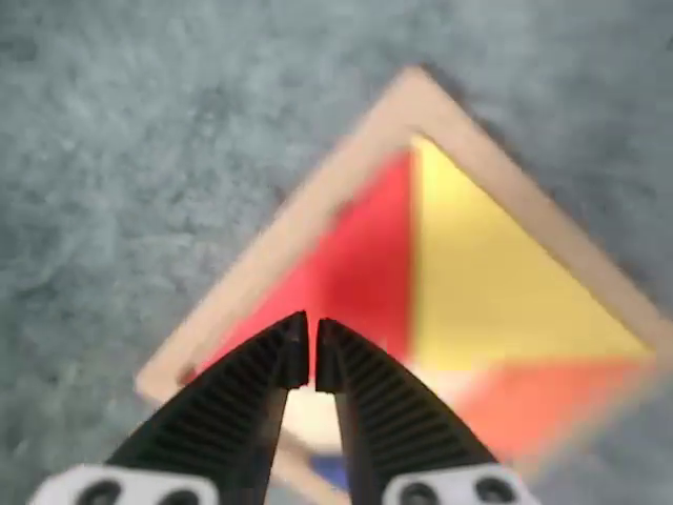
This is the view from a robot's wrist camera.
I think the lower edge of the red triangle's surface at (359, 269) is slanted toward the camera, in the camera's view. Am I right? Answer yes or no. no
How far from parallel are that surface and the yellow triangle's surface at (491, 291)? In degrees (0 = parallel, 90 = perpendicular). 1 degree
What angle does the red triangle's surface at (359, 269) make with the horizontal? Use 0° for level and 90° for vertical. 2 degrees
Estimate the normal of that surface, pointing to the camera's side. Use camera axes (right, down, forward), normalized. [-0.01, 0.38, -0.92]
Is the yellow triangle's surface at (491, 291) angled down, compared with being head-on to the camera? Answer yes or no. yes
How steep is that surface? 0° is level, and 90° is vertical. 3 degrees
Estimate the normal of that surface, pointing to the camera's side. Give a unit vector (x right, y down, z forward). [-0.03, 0.39, -0.92]
